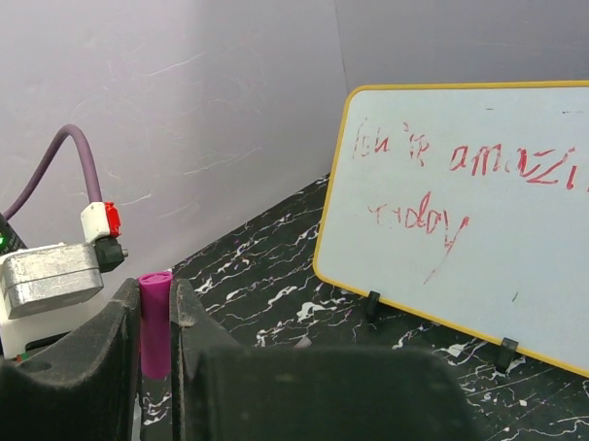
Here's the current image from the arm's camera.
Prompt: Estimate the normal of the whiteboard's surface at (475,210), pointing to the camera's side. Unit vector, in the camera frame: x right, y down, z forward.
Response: [-0.56, 0.01, -0.83]

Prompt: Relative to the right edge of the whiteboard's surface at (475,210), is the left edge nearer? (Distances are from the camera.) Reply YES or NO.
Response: NO

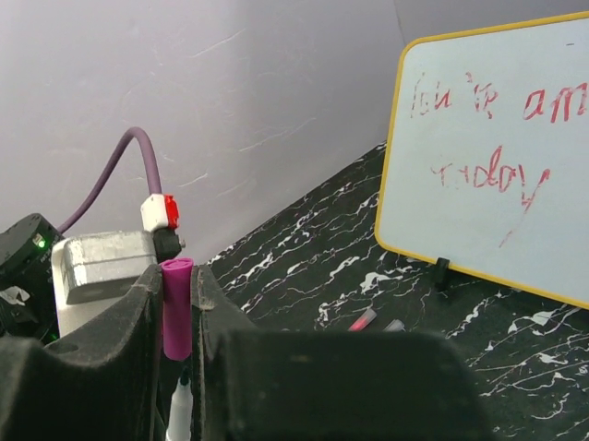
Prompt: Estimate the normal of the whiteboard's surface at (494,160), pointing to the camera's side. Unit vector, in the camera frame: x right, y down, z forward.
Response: [-0.68, 0.10, -0.73]

